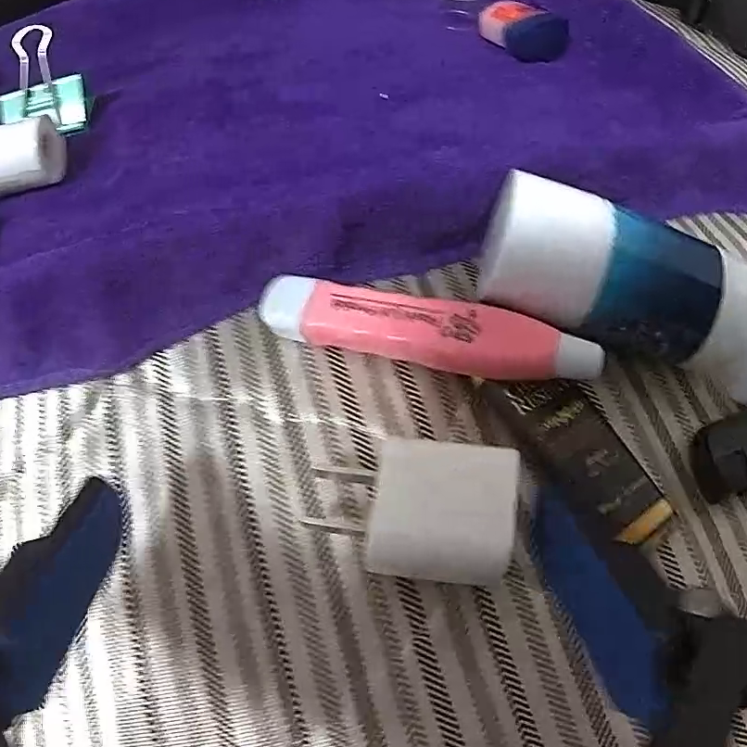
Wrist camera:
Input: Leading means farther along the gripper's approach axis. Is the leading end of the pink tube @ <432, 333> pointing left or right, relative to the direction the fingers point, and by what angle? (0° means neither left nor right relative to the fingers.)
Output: left by 67 deg
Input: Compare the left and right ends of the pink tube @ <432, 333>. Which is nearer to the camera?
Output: right
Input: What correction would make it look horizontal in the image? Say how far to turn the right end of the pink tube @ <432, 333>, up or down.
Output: turn it up by 10 deg
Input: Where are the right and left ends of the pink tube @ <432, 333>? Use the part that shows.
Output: <603, 365> and <260, 302>
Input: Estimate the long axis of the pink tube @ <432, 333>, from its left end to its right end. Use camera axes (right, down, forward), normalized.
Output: x=0.94, y=0.20, z=-0.26
